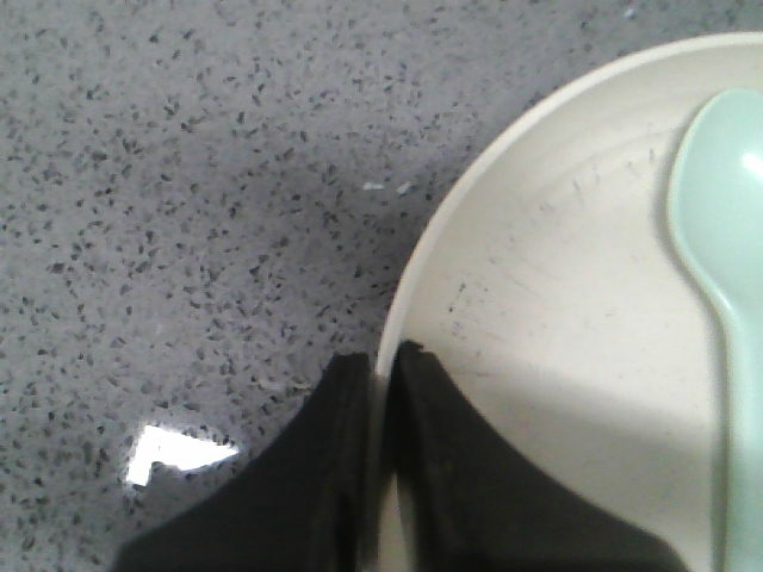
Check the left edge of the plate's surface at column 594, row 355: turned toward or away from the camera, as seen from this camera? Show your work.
Normal (right, down, forward): [0.07, -0.06, -1.00]
Result: toward the camera
